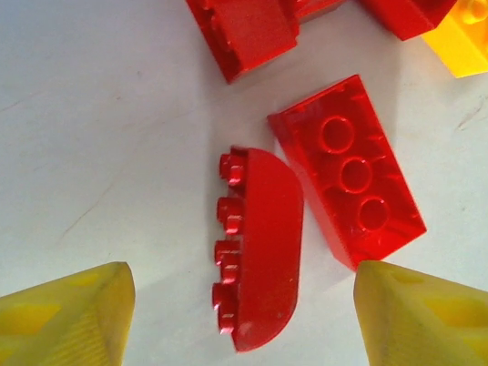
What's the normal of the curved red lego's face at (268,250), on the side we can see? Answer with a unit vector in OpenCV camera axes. [0.18, 0.13, -0.98]
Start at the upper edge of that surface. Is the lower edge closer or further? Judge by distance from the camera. further
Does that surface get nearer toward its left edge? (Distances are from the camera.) yes
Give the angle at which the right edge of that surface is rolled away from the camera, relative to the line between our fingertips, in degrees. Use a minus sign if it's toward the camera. 10
